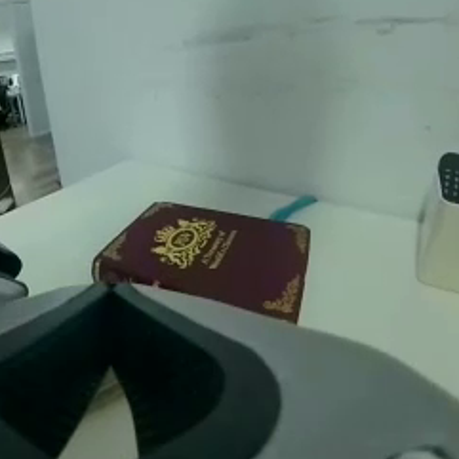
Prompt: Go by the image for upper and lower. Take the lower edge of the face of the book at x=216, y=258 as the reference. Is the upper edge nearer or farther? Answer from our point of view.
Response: Farther.

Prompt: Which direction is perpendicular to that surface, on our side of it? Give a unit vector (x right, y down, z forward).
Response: x=0.01, y=-0.82, z=-0.57

